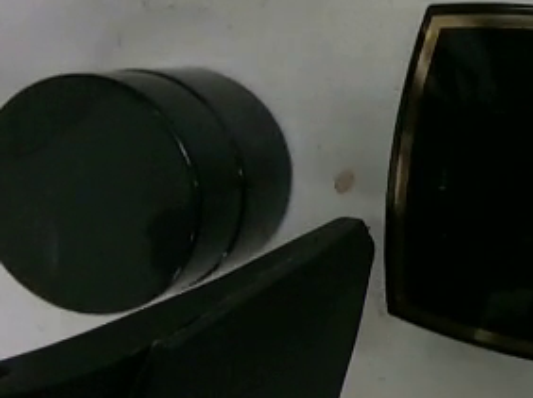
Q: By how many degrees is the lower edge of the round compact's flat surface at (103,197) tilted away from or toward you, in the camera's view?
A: Away by 12°.
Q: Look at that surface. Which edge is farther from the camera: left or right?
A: Left.
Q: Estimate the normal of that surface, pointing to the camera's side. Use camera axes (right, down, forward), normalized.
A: (-0.49, 0.18, -0.85)
